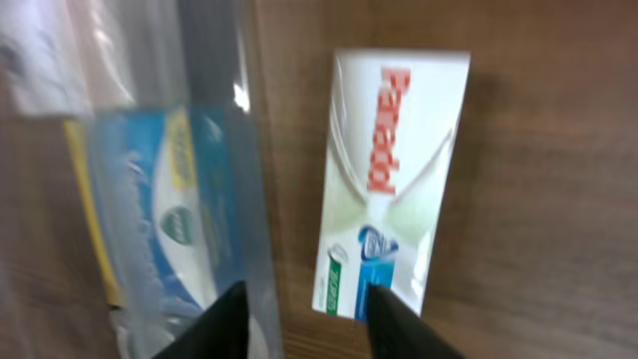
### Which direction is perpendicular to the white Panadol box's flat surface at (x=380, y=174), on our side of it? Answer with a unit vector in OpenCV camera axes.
x=-0.28, y=0.24, z=-0.93

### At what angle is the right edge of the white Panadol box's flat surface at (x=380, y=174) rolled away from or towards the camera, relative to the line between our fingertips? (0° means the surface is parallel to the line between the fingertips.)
17° towards the camera.

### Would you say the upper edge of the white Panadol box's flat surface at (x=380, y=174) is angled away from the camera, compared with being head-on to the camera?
No.

